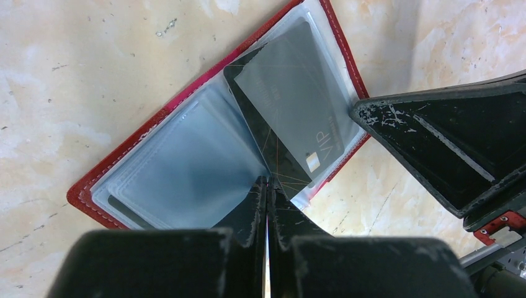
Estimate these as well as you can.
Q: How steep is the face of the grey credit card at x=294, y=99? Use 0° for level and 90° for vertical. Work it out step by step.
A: Normal (right, down, forward): [0.46, 0.21, -0.86]
Up: [0.43, 0.26, -0.87]
Result: 3°.
